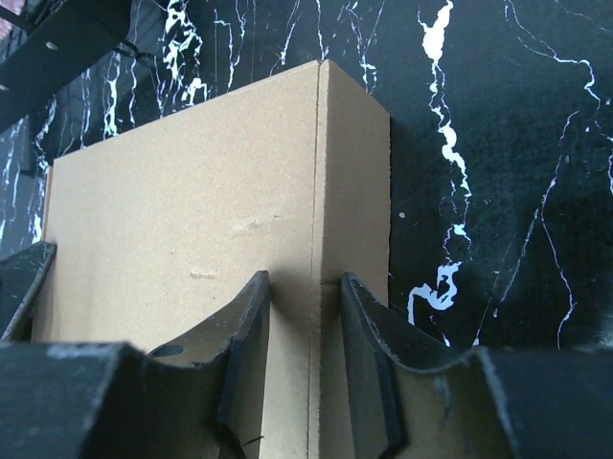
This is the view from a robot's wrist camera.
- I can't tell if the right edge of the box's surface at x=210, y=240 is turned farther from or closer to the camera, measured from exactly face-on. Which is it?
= Closer
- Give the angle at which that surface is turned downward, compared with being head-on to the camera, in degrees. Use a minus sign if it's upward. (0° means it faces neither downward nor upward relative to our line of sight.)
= -8
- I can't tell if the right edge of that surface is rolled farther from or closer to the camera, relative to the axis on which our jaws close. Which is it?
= Closer
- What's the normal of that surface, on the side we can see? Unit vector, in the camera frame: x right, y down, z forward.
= [-0.58, -0.11, -0.81]
